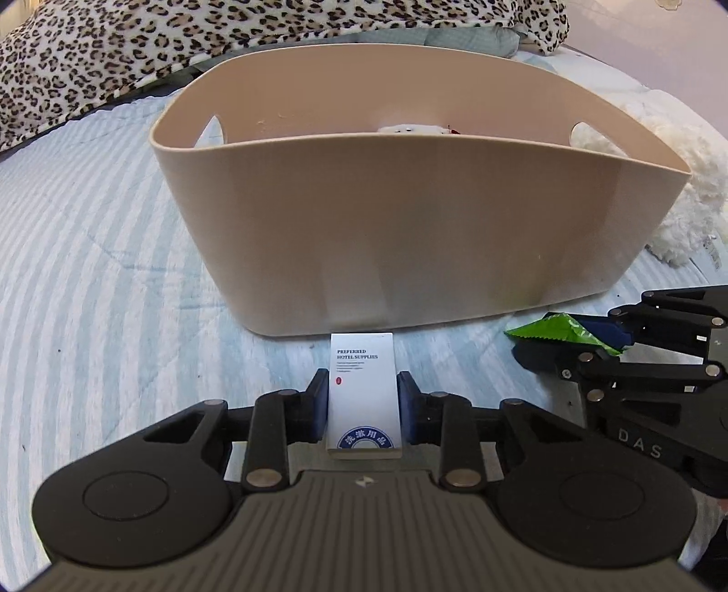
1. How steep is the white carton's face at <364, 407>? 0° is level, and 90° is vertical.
8 degrees
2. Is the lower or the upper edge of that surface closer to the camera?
the lower edge
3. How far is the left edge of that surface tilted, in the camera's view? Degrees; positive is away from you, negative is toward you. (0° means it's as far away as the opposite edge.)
1
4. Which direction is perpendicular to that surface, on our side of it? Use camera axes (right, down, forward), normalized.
[-0.01, -0.69, -0.72]
